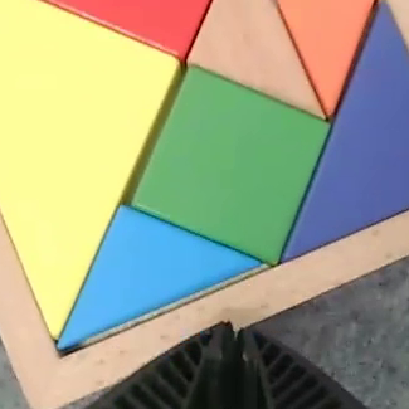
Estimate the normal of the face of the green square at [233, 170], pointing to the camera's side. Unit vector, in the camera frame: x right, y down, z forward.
x=-0.03, y=-0.16, z=-0.99
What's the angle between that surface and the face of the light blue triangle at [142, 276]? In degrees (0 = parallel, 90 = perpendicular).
1°
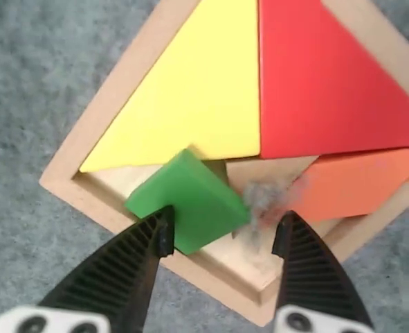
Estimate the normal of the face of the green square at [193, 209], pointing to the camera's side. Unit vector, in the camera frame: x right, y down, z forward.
x=-0.14, y=0.52, z=-0.84
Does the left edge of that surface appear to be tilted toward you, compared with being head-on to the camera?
No
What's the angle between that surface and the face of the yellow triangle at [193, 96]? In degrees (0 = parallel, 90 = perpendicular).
14°
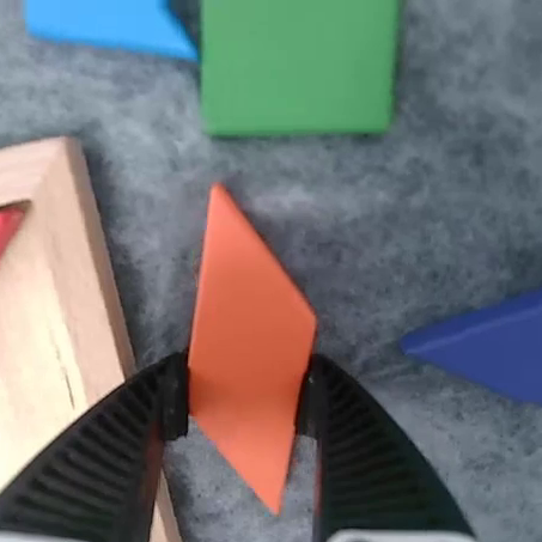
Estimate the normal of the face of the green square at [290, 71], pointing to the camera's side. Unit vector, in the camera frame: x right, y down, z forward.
x=0.00, y=0.23, z=-0.97
